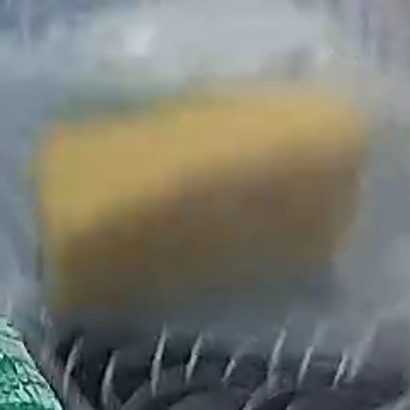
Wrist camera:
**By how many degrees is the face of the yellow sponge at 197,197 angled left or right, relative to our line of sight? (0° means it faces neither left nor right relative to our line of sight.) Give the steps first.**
Normal (right, down, forward): (-0.10, 0.72, -0.69)
Result: left by 8°

